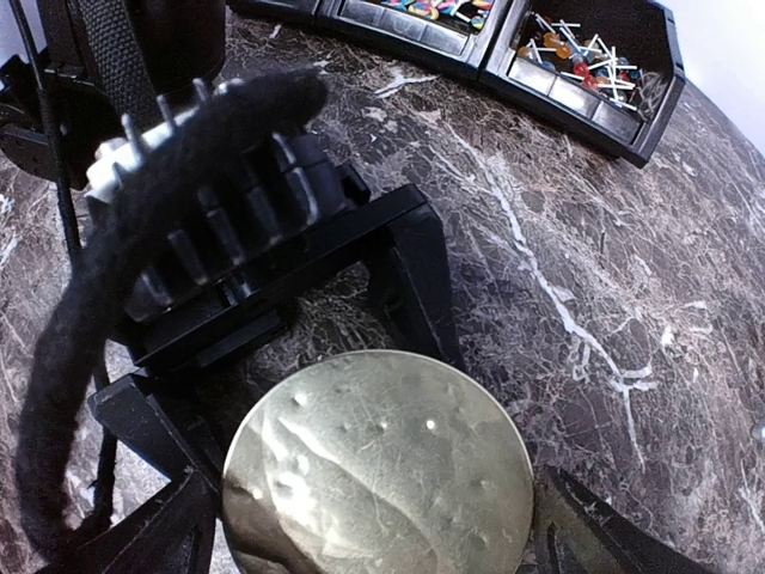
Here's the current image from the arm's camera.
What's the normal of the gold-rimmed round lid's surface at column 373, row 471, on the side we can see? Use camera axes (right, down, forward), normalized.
[0.02, -0.44, -0.90]

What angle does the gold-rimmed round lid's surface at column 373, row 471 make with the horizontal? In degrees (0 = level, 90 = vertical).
5 degrees

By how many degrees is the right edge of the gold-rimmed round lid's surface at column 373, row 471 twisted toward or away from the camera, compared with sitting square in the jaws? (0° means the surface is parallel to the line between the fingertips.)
0 degrees

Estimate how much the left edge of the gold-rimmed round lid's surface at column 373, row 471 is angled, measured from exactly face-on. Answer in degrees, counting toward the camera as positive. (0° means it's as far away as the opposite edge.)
0

